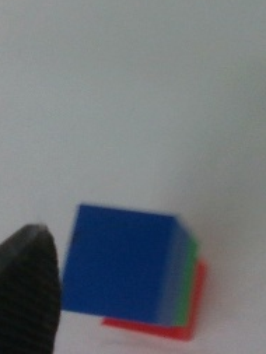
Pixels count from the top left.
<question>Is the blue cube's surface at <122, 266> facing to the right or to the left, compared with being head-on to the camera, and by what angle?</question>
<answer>Left by 12°.</answer>
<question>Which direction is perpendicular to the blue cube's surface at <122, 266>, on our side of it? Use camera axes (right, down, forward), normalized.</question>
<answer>(-0.20, -0.19, -0.96)</answer>
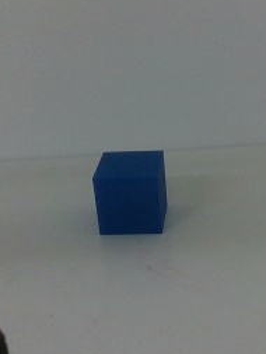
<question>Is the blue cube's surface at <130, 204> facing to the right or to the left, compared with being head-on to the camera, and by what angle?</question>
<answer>Left by 6°.</answer>
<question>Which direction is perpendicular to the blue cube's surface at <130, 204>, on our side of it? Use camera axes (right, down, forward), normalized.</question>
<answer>(-0.08, 0.55, -0.83)</answer>
